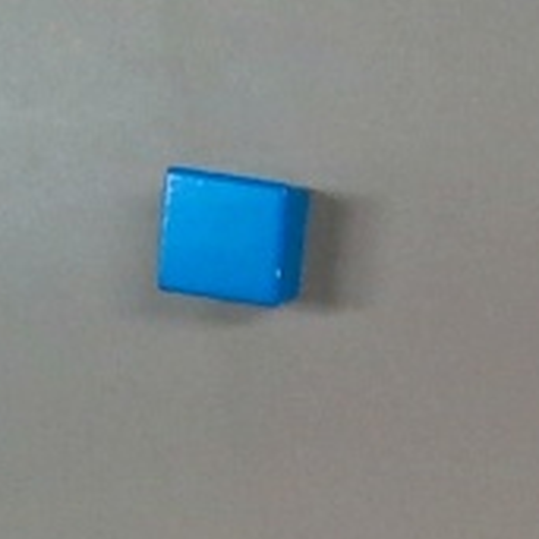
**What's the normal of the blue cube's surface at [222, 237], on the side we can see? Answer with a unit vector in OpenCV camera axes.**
[-0.24, 0.04, -0.97]

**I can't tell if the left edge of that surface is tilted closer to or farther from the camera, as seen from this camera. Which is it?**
Farther

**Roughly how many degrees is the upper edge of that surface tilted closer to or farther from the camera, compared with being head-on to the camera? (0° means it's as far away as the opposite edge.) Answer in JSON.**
{"direction": "closer", "degrees": 1}

